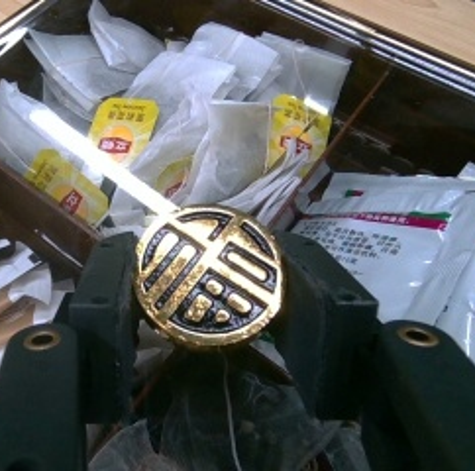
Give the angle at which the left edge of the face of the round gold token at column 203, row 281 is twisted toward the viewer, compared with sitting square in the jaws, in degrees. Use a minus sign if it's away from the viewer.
-4
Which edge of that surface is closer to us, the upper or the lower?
Lower.
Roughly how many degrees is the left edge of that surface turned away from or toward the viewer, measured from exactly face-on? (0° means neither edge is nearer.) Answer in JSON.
{"direction": "toward", "degrees": 1}
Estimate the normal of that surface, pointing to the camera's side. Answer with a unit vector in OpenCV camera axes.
[0.08, -0.45, -0.89]
